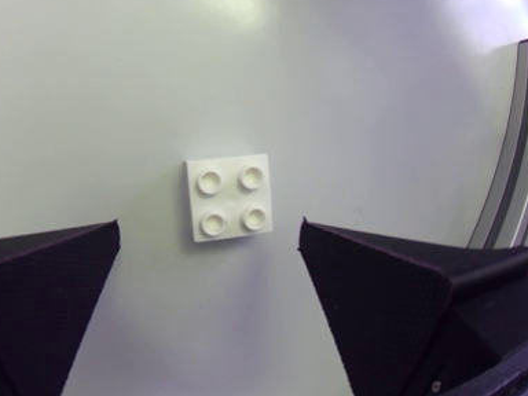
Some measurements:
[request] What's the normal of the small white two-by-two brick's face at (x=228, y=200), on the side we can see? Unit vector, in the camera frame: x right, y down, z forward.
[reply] (0.19, 0.08, -0.98)
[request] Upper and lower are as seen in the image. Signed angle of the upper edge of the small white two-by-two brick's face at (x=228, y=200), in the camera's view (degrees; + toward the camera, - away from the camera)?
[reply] 5
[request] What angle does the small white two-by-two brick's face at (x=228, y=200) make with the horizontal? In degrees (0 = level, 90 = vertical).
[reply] 8°.
